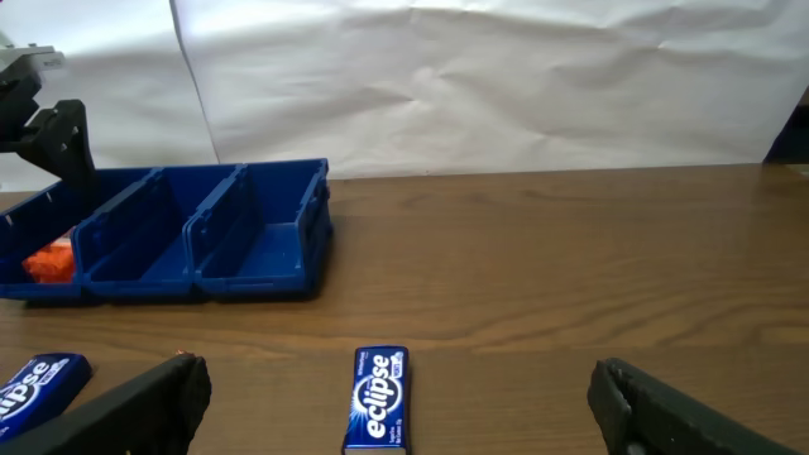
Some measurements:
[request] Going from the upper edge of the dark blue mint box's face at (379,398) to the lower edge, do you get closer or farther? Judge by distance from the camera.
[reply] Closer
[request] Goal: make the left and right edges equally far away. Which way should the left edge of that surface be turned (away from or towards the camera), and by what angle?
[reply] Turn it towards the camera by 5°
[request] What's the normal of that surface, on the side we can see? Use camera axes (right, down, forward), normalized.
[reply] x=-0.03, y=-0.86, z=-0.52
